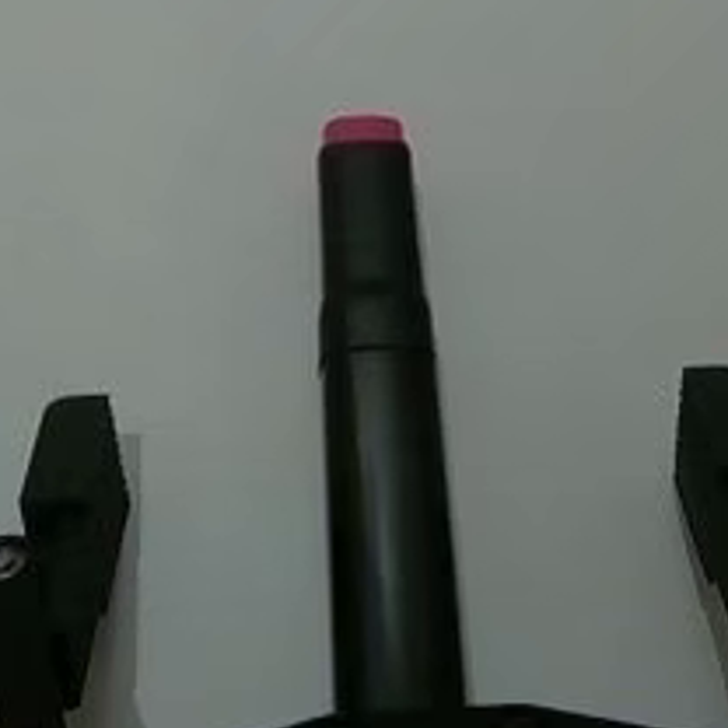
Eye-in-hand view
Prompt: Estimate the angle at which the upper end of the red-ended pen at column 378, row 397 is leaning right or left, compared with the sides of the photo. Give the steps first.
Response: Ends: upper column 354, row 116; lower column 405, row 709
Result: 5 deg left

